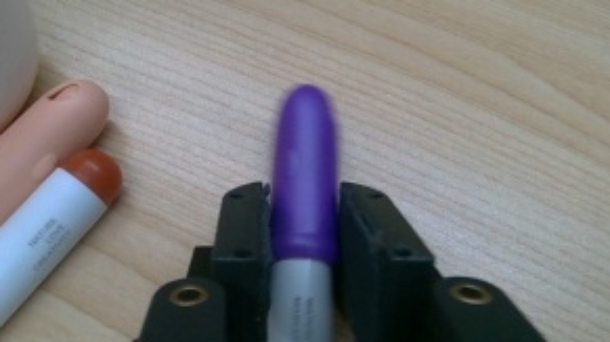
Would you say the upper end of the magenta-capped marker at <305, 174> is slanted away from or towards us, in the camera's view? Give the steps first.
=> Ends: upper <308, 86>; lower <301, 261>
Axis, lower to upper (right, down, forward): [0.03, -0.87, 0.50]
Result: away
